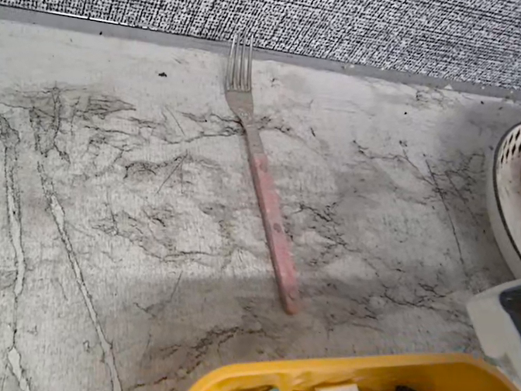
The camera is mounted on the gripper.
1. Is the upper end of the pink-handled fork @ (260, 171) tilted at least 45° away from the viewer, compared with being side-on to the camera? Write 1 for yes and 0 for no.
0
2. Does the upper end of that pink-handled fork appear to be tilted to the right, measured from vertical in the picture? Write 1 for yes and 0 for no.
0
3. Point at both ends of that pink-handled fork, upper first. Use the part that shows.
(226, 37) and (296, 313)
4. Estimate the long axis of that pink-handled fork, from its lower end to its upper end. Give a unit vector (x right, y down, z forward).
[-0.22, -0.91, 0.34]
